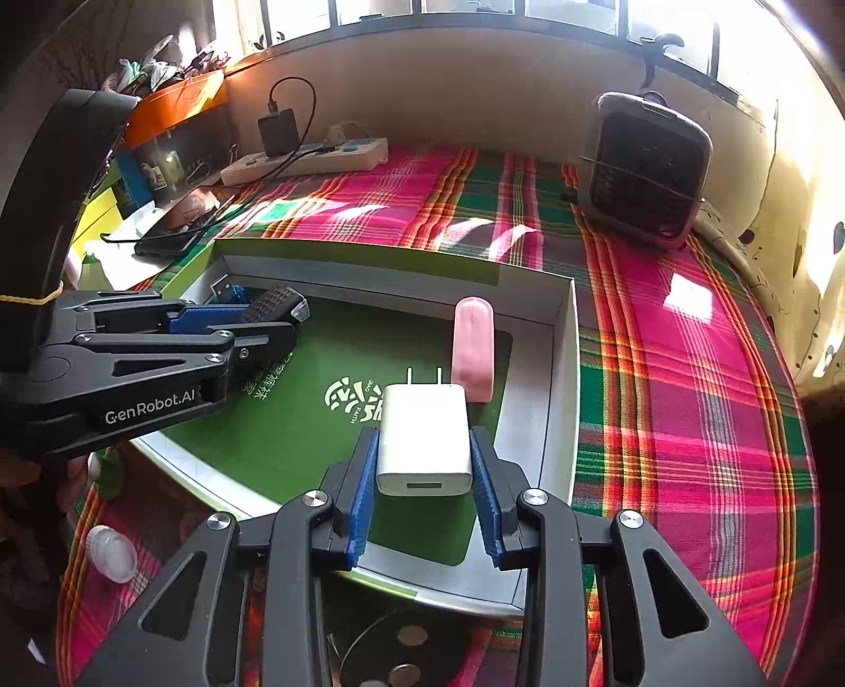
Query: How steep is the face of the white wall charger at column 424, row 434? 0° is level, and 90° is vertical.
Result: 5°.
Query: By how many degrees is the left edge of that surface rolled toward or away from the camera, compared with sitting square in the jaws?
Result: 1° away from the camera.
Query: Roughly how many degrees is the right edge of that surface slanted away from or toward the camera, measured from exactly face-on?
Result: 0°.
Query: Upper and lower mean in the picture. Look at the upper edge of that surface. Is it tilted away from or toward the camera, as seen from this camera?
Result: Away from the camera.
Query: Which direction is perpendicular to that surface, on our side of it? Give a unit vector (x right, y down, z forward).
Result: x=0.00, y=-0.71, z=-0.70
